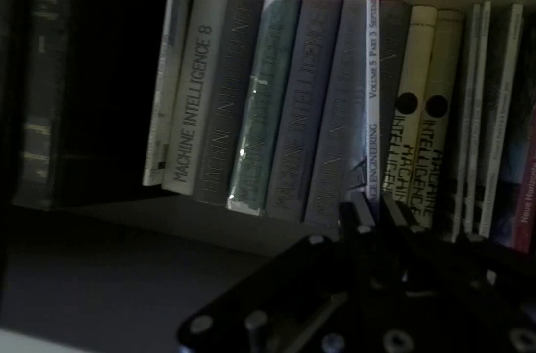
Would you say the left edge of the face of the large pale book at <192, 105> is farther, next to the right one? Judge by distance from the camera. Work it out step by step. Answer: Normal (right, down, forward): [-0.24, 0.05, -0.97]
Result: Yes
